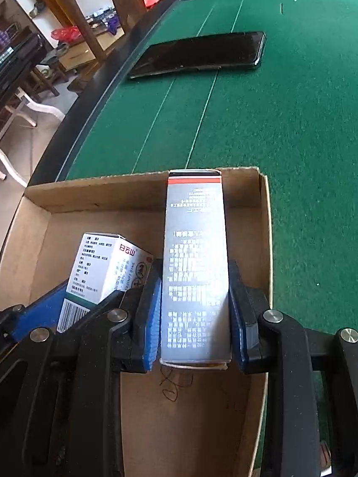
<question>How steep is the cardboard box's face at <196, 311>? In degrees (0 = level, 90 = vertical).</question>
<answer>17 degrees.</answer>
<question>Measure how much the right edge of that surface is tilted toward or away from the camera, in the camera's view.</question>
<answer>0 degrees.</answer>
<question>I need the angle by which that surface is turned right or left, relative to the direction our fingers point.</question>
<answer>2 degrees left.</answer>
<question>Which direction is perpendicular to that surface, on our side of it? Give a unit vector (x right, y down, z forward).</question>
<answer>(-0.07, -0.35, -0.93)</answer>
